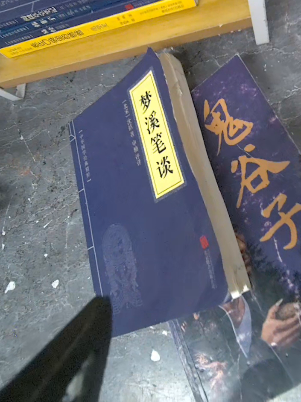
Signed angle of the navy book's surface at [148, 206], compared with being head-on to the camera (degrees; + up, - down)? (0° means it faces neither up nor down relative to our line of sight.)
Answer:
-3
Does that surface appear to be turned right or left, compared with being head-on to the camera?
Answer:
left
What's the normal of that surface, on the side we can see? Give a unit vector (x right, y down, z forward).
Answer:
[-0.70, 0.02, -0.72]
